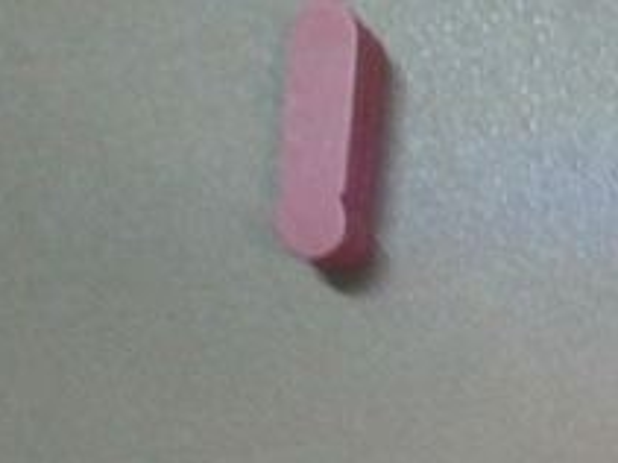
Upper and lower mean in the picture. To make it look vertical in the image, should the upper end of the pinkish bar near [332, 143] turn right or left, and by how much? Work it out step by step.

Ends: upper [343, 2]; lower [321, 272]
Result: Turn it 5° left

